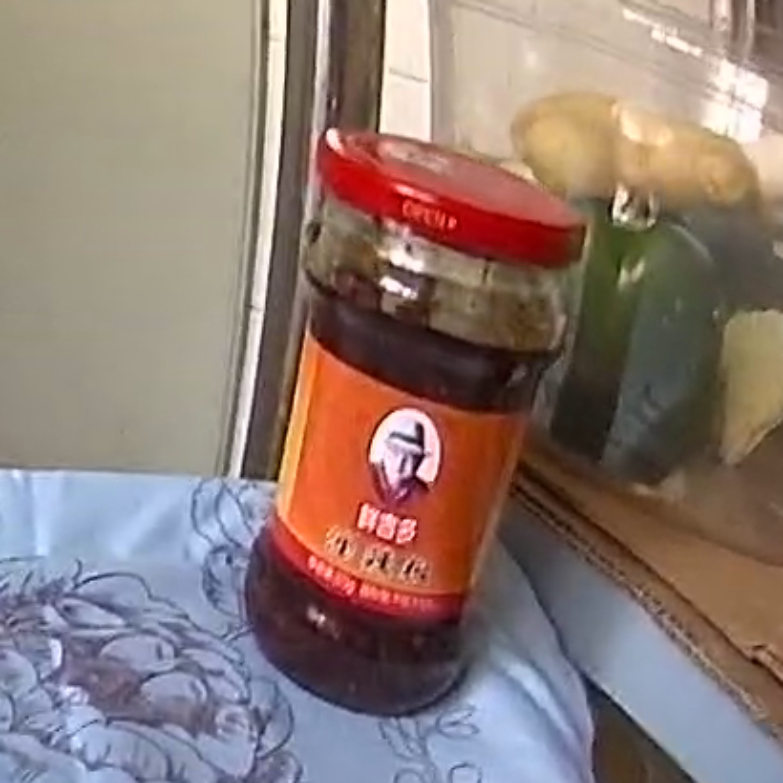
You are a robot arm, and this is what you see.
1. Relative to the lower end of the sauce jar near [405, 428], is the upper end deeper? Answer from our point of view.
No.
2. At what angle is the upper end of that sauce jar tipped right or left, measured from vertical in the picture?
Right by 12°.
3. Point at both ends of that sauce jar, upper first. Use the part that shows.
[450, 151] and [332, 701]
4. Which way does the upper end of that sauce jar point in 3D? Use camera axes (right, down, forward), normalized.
(0.24, -0.91, -0.35)
